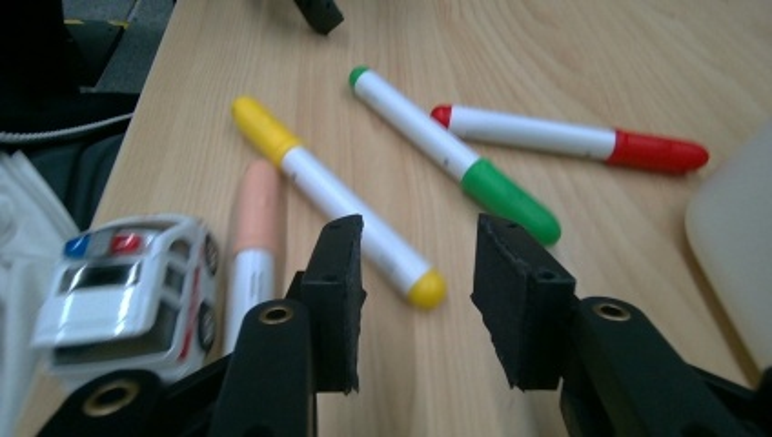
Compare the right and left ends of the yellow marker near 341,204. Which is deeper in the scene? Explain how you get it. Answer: Ends: right 443,299; left 232,102
Axis, left to right (right, down, forward): (0.70, 0.63, -0.34)
Result: the left end
